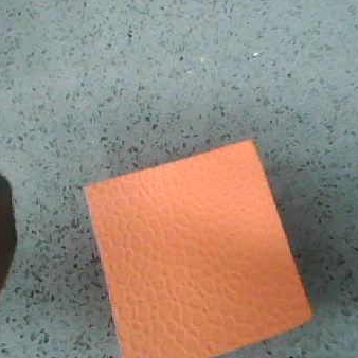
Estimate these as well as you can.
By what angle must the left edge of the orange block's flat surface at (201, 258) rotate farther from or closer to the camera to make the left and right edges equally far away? turn it farther from the camera by 5°
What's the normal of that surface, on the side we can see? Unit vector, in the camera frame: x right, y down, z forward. x=0.05, y=-0.21, z=-0.98
